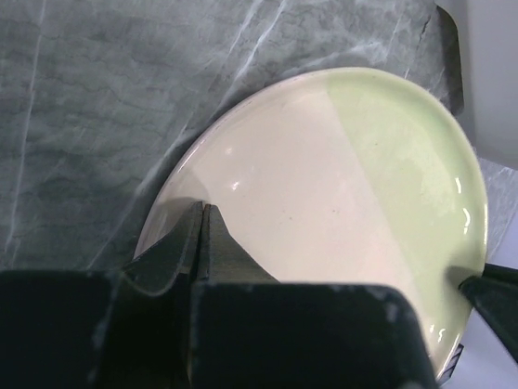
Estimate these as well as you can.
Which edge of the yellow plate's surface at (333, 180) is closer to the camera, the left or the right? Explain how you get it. Normal (right, down, forward): x=0.46, y=0.30, z=-0.84
Result: The left edge
